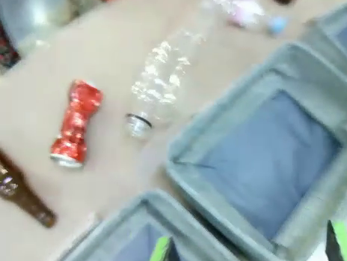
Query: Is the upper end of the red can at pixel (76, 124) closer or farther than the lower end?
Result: Farther
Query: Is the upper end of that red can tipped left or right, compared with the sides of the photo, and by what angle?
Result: Right by 17°
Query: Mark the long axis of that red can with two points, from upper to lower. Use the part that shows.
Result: (90, 83) and (64, 166)
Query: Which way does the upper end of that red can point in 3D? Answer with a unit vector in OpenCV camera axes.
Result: (0.13, -0.87, 0.47)
